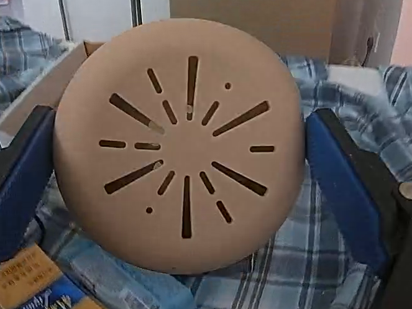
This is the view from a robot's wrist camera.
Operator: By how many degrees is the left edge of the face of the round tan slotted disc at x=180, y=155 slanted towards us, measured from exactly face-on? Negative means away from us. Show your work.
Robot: Normal (right, down, forward): [0.15, 0.04, -0.99]
Result: 5
